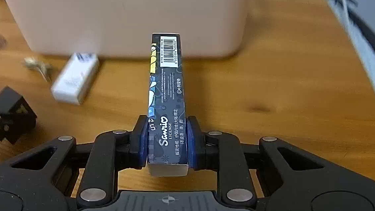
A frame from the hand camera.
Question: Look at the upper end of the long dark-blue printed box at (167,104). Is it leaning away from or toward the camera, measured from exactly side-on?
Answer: Away from the camera

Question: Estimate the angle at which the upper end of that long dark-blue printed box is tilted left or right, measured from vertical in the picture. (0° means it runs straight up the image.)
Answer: Left by 2°

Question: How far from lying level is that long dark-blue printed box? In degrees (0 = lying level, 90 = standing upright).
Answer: 3°

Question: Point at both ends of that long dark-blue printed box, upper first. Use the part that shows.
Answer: (165,32) and (169,176)

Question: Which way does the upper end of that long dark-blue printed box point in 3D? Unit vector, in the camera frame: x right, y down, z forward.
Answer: (-0.08, -0.81, 0.58)

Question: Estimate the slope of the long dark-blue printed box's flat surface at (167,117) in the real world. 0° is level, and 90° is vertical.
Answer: 5°

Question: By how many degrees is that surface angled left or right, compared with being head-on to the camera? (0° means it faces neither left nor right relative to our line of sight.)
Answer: Right by 1°

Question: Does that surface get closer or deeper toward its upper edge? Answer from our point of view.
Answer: Deeper

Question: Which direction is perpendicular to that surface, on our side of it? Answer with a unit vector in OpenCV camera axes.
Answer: (0.07, -0.59, -0.80)

